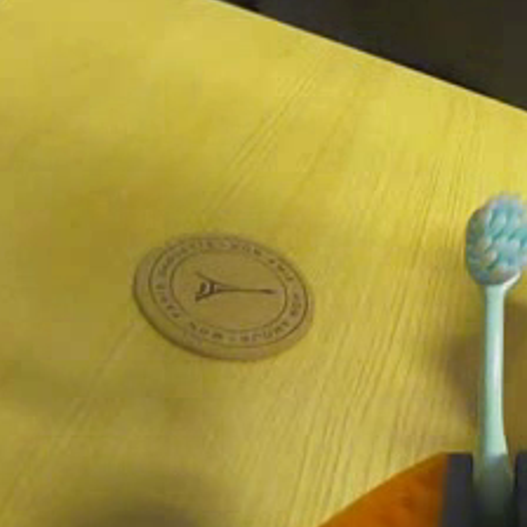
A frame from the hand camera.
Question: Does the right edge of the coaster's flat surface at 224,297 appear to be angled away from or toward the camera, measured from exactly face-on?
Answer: away

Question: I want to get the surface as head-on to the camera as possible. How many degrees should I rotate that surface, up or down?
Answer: turn it down by 41°

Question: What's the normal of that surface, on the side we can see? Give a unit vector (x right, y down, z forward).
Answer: (0.21, -0.69, -0.69)

